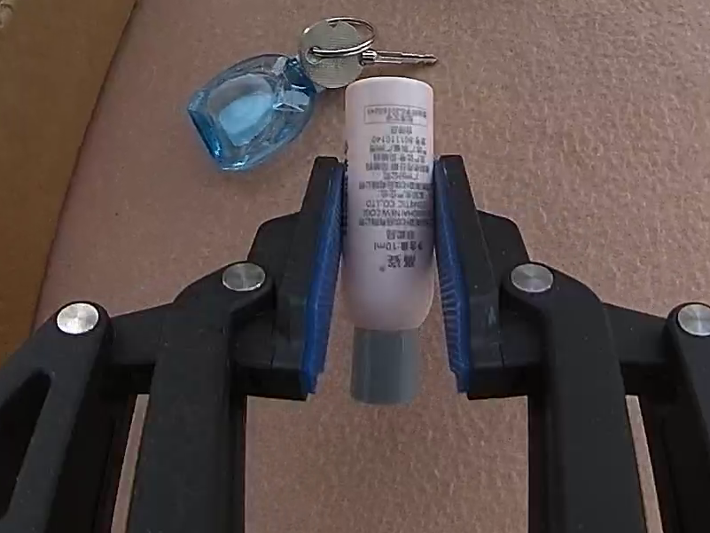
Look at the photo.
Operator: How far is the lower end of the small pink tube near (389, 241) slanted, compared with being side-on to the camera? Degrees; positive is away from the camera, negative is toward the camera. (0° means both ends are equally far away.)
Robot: 10
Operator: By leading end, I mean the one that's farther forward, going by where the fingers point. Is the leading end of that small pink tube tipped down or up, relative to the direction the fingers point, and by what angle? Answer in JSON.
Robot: {"direction": "up", "degrees": 63}
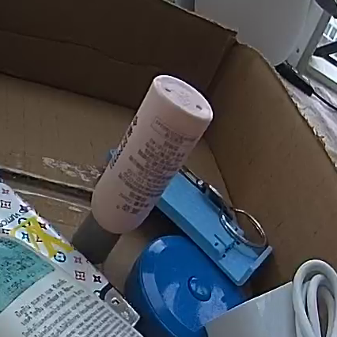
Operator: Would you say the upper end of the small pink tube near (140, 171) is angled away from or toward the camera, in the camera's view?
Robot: Toward
